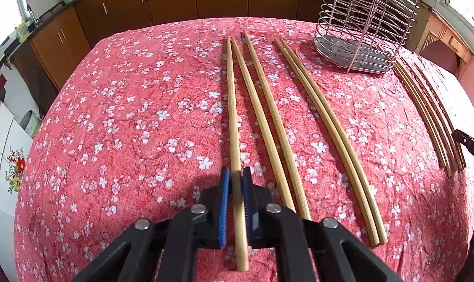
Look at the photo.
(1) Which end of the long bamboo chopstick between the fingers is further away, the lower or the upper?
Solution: Upper.
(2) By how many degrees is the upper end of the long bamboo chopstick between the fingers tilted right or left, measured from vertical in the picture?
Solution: Left by 4 degrees.
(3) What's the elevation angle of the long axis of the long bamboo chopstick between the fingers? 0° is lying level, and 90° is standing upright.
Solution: 0 degrees.
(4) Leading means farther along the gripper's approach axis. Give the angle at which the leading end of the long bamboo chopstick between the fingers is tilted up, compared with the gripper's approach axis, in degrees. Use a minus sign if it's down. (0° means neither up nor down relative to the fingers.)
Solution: 40
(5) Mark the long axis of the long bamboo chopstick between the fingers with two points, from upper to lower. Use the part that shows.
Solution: (228, 37) and (243, 270)
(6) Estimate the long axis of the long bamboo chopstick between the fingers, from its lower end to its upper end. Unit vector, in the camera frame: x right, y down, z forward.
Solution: x=-0.06, y=-0.86, z=0.51
